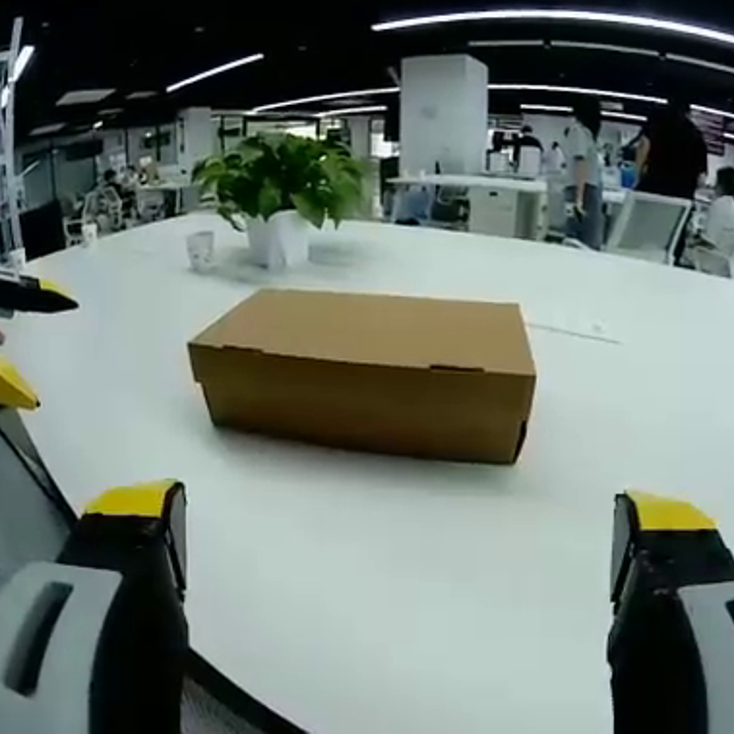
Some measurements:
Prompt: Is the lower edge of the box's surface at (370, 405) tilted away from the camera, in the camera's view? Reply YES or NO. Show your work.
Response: Normal (right, down, forward): [-0.24, 0.52, -0.82]
Result: YES

